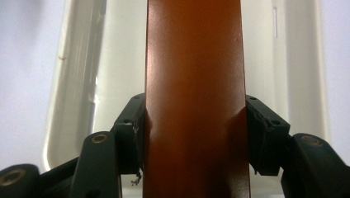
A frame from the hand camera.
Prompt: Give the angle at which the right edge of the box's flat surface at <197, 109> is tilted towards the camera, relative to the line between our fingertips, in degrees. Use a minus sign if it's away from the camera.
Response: 0

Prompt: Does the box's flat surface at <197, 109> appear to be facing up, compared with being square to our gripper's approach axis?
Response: yes

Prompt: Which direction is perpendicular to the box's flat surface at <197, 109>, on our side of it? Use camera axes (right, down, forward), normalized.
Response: x=0.00, y=-0.13, z=-0.99

